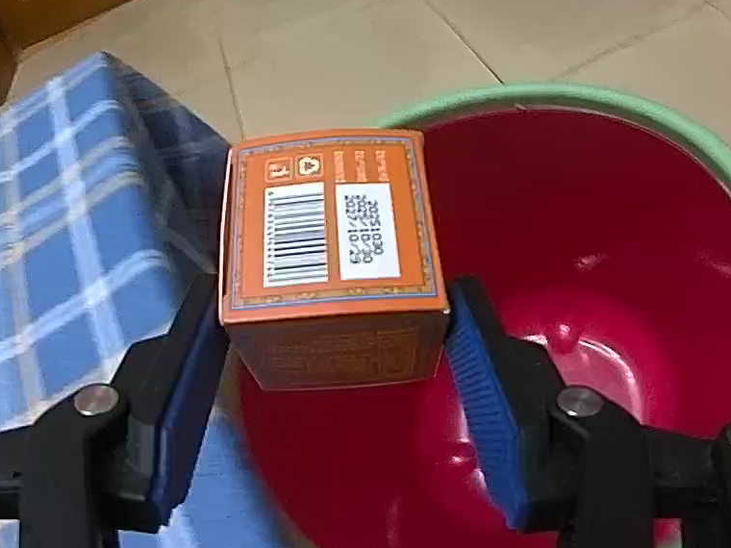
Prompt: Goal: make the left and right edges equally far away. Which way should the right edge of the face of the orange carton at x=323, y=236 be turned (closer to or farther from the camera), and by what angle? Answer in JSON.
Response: {"turn": "farther", "degrees": 3}

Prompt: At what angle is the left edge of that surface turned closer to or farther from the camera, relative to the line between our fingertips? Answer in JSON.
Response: {"direction": "farther", "degrees": 2}

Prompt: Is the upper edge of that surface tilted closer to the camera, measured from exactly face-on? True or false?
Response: False.

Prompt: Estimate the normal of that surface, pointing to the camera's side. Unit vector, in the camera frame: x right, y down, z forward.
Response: [0.01, -0.42, -0.91]

